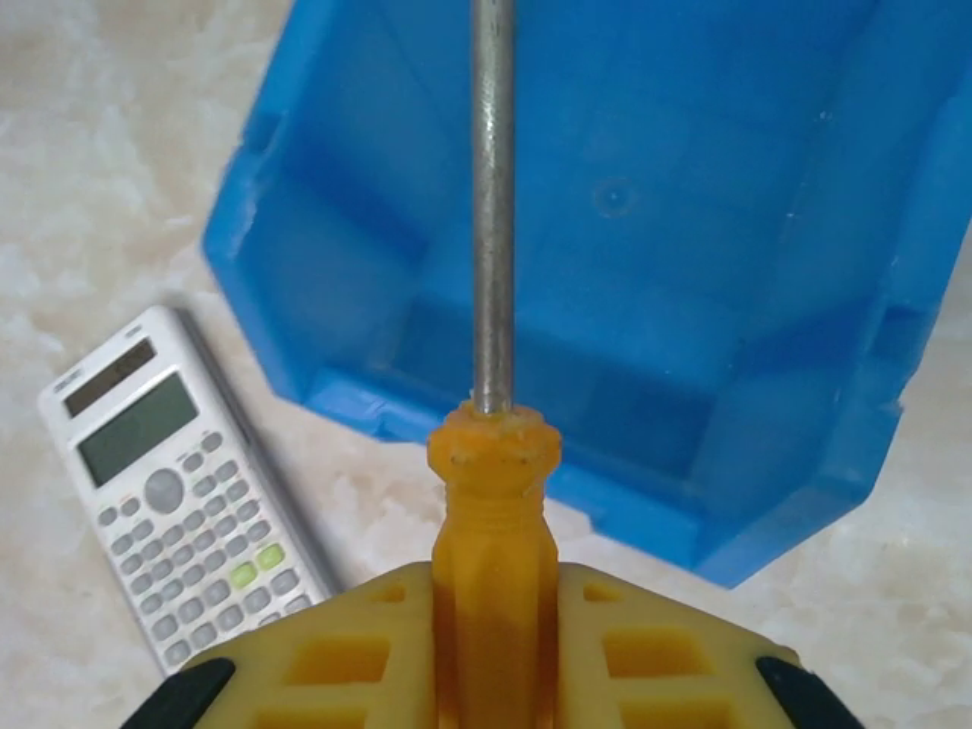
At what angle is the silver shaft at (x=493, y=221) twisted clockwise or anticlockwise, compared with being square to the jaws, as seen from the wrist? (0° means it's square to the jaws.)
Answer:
0 deg.
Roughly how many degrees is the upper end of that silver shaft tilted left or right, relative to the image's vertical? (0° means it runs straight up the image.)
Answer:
0 deg.
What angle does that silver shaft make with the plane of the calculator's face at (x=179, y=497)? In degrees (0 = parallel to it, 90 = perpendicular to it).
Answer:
15 deg.
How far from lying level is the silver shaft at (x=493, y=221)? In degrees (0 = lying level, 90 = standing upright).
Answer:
14 deg.
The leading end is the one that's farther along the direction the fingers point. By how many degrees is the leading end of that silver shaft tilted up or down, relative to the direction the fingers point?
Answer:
Up by 74 deg.
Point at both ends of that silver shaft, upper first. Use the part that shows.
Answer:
(x=494, y=0) and (x=492, y=412)
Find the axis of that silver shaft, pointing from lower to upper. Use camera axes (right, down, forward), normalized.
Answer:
(0.00, -0.99, -0.17)
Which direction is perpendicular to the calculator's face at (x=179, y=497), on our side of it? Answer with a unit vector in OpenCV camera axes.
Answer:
(-0.20, -0.10, -0.97)
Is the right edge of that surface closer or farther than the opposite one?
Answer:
Closer.
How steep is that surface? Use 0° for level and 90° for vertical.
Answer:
1 deg.
